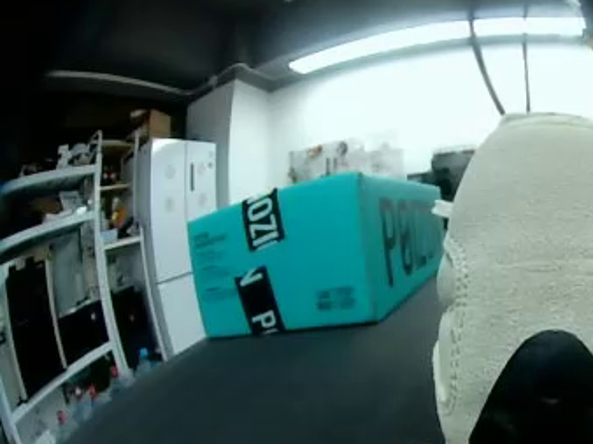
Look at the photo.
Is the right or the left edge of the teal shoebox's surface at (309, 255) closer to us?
the right edge
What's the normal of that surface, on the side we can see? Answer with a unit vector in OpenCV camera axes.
(-0.54, 0.08, -0.84)
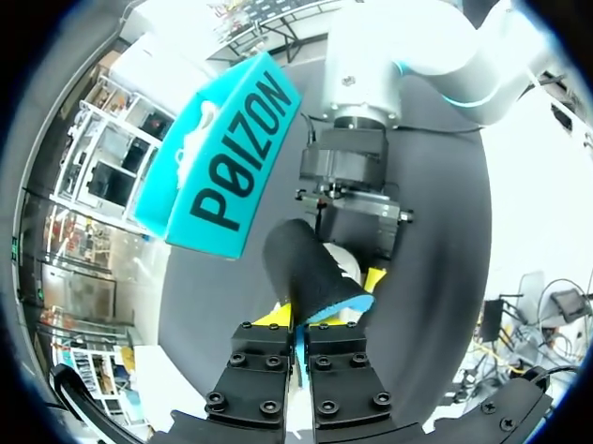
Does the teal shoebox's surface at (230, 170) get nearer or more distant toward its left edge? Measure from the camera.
nearer
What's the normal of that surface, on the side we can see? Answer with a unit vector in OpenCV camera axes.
(0.82, 0.18, -0.55)
